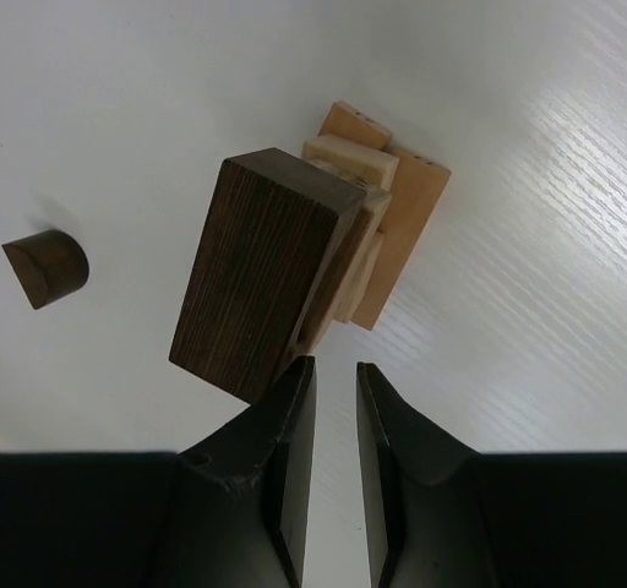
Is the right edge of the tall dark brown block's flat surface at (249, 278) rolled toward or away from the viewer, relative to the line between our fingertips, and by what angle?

toward by 15 degrees

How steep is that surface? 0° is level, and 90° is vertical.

1 degree

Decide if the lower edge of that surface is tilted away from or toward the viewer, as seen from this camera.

away

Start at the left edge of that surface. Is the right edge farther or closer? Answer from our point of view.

closer

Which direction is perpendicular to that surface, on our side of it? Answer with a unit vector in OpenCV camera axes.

(-0.29, 0.37, -0.88)

